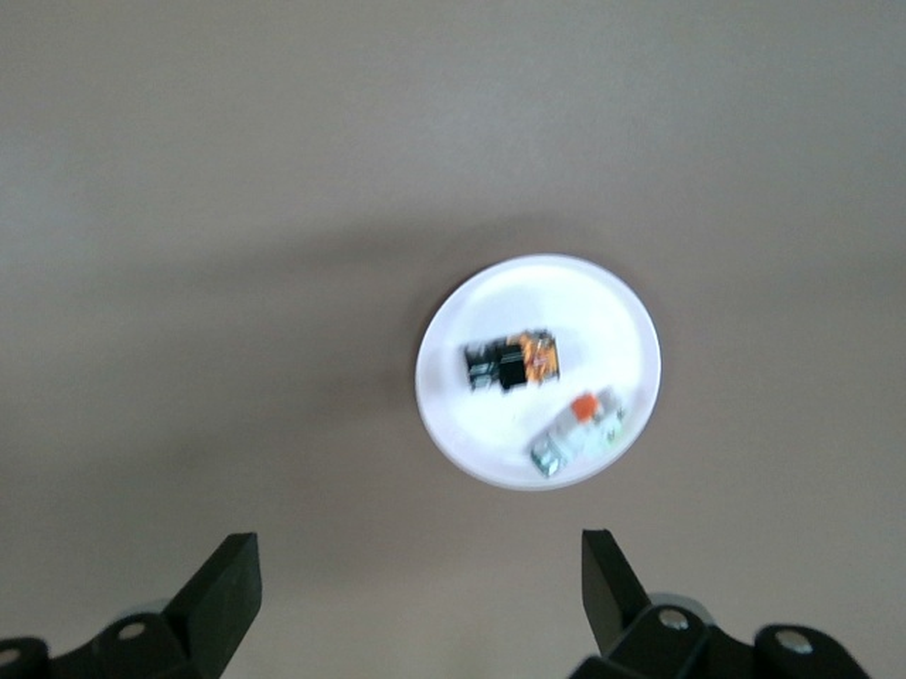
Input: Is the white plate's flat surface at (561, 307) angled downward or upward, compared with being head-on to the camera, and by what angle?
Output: 14 degrees downward
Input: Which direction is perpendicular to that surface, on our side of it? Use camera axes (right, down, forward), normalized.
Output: [0.04, 0.28, -0.96]
